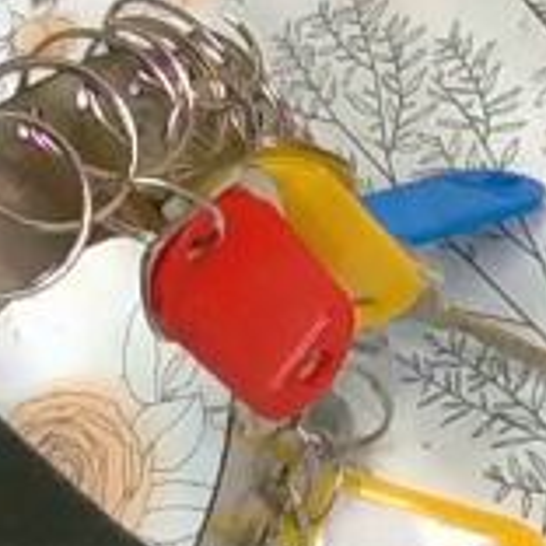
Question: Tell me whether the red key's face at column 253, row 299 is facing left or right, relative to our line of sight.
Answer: Right.

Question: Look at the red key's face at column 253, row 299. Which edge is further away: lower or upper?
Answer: Lower.

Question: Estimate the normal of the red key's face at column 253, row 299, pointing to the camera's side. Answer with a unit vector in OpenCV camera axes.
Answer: [0.37, 0.51, -0.77]

